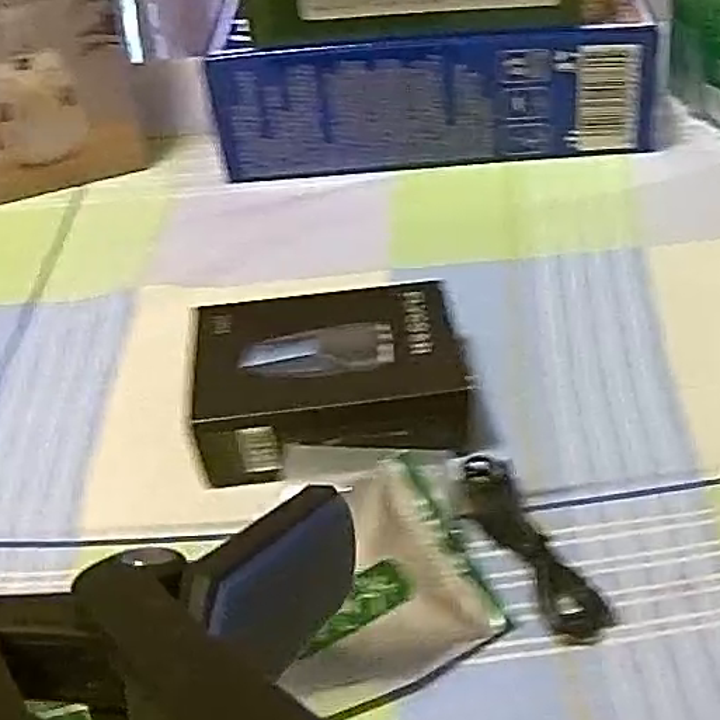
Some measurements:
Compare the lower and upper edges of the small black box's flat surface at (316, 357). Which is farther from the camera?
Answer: the upper edge
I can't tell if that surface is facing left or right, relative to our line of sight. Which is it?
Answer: left
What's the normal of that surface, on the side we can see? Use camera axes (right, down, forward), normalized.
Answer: (-0.12, -0.70, -0.70)
